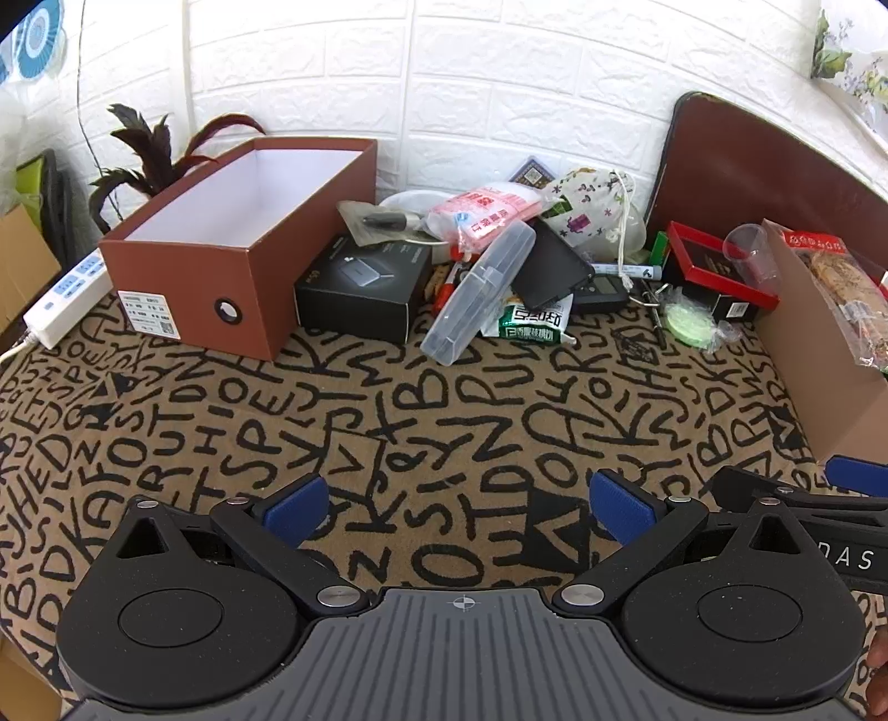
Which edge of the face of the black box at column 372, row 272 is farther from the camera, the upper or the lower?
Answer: Upper.
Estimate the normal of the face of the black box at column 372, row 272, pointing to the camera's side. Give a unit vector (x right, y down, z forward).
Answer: [0.09, -0.71, -0.70]
